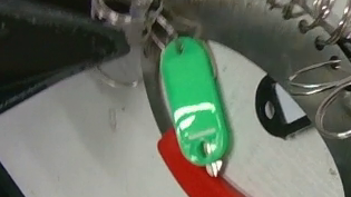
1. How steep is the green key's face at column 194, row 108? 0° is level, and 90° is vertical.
18°
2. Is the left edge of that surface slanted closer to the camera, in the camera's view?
no
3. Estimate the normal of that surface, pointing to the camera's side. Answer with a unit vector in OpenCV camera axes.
x=-0.60, y=0.06, z=-0.80
